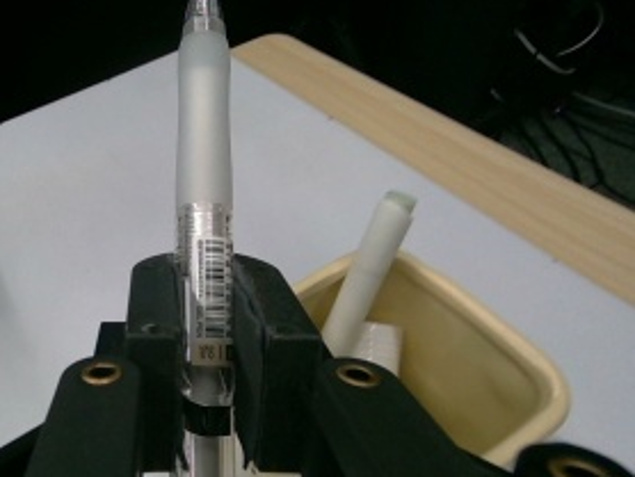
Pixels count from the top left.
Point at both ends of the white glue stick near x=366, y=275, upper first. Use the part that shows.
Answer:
x=406, y=194 and x=329, y=352
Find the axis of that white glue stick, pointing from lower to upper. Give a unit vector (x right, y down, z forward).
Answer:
[0.34, -0.86, -0.38]
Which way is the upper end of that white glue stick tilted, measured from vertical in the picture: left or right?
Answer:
Right.
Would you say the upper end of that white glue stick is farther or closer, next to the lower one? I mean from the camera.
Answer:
Closer.
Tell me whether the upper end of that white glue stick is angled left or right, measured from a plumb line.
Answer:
Right.
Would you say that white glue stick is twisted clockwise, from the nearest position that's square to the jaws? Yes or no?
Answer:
Yes.
